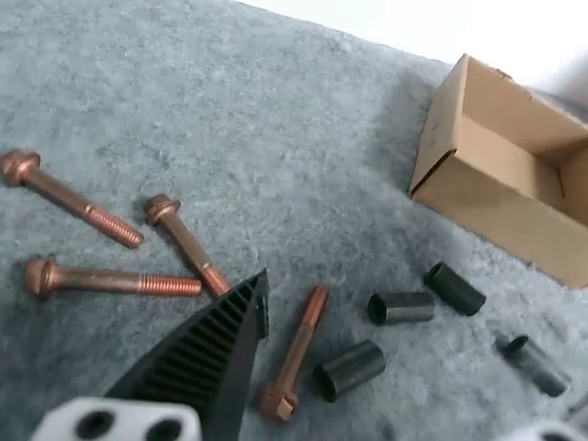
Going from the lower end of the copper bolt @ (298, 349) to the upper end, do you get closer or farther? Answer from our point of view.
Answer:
Farther.
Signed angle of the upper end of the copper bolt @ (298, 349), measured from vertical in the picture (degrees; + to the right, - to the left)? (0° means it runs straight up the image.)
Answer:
21
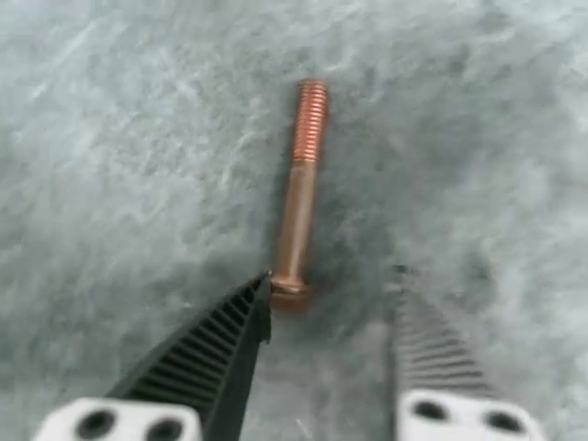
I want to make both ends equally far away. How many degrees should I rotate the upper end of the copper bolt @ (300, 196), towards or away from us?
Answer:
Turn it towards us by 4°.
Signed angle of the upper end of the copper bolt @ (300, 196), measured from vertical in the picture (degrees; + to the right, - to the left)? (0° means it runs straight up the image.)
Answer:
9
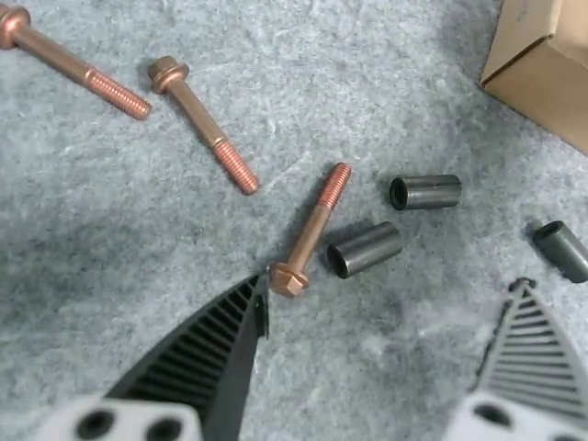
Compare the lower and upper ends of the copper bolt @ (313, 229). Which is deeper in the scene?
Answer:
Upper.
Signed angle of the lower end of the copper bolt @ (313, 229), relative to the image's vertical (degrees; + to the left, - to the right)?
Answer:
27
